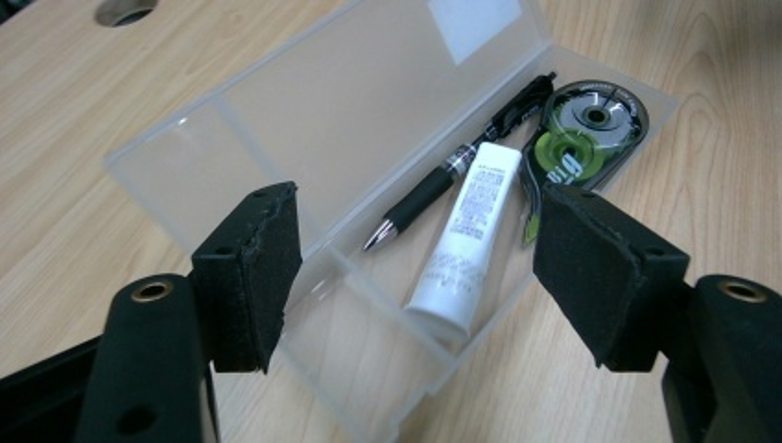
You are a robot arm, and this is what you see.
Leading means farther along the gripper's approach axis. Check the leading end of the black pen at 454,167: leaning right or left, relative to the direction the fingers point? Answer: Right.
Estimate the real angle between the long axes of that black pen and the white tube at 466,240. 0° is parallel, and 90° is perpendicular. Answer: 23 degrees.
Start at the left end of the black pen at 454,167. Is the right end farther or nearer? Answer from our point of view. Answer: Farther.
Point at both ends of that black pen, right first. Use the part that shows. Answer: 556,74 and 363,249
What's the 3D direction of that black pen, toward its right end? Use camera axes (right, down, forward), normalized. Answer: (0.71, -0.64, 0.31)
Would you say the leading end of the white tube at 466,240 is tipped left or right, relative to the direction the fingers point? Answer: Right.
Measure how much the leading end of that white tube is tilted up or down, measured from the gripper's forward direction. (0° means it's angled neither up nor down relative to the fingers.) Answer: 40 degrees up.
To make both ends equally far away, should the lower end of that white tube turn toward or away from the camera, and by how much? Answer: Turn it 33 degrees away from the camera.
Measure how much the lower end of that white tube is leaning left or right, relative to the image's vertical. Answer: 20 degrees left.
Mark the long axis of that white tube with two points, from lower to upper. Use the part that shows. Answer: 432,334 and 500,145
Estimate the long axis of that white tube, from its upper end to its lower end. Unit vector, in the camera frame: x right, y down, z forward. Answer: (-0.39, 0.78, -0.49)
